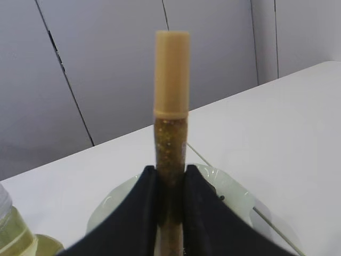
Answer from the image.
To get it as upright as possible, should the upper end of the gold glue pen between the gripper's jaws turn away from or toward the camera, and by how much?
Turn it toward the camera by 6°.
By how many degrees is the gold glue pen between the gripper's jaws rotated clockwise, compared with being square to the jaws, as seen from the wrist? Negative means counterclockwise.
0
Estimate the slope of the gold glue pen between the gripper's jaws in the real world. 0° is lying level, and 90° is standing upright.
76°.
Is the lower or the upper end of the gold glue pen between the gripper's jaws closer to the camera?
Upper.
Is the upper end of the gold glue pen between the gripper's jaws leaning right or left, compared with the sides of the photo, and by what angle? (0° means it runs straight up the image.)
0°.
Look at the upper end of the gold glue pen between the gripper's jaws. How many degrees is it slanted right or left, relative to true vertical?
Right by 13°.
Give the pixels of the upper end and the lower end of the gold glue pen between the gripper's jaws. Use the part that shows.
(171, 31) and (170, 255)
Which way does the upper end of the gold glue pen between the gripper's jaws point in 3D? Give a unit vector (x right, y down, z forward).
(0.00, -0.95, -0.32)
